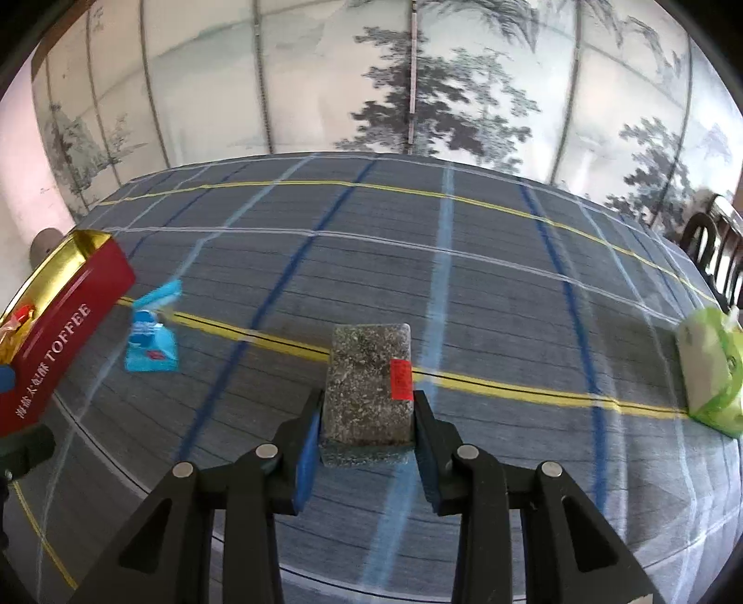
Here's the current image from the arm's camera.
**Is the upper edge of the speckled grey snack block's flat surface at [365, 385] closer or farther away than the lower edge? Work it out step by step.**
Normal (right, down, forward): (0.04, -0.68, -0.73)
Result: Farther away

